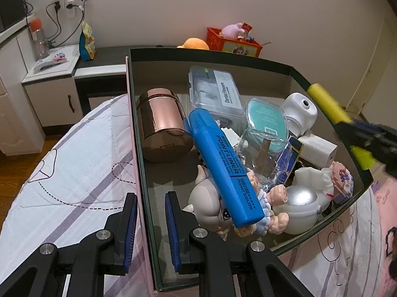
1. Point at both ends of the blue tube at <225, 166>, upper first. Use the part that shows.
<193, 109> and <252, 224>
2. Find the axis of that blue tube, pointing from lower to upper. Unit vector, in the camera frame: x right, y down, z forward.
(-0.34, -0.71, 0.61)
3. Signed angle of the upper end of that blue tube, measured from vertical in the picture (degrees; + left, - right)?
27
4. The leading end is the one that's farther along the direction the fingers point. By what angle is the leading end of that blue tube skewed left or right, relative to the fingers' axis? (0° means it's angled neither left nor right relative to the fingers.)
11 degrees left
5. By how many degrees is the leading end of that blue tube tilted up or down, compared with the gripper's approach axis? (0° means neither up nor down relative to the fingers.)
31 degrees up
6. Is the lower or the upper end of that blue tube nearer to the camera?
lower
